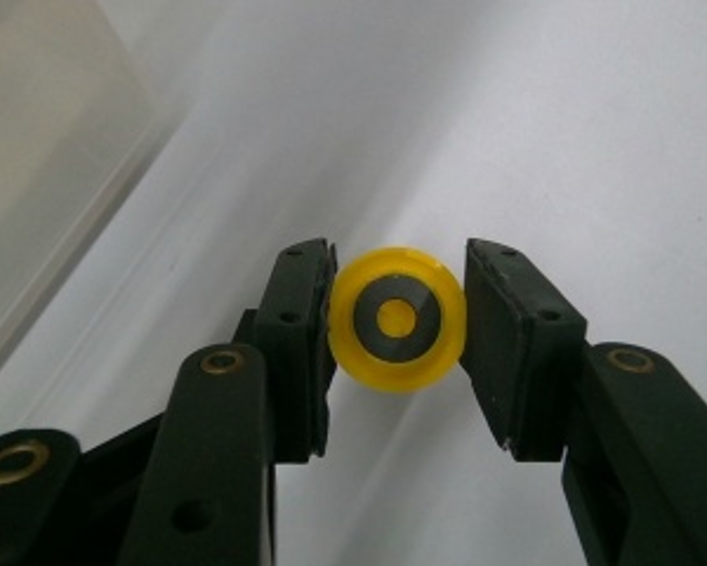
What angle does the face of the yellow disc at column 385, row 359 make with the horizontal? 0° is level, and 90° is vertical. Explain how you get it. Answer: Normal (right, down, forward): [-0.06, 0.01, -1.00]
Up: [-0.01, -0.20, -0.98]
Result: 13 deg
